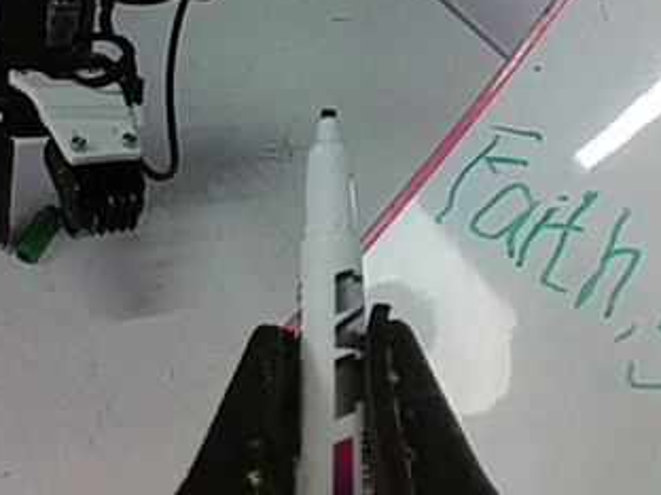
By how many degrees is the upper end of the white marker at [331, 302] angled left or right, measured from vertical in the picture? 0 deg
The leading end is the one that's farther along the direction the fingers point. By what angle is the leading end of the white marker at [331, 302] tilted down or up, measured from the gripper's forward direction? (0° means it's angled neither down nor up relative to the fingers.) up by 1 deg
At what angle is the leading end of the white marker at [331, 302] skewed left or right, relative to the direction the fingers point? 0 deg
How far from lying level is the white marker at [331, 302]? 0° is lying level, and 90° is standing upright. 2 deg
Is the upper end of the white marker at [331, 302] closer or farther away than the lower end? farther away
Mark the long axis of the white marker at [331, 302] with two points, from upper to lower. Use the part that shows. [331, 111] and [331, 494]
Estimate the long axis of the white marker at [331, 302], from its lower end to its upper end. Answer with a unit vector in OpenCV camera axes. x=0.00, y=-0.74, z=0.68
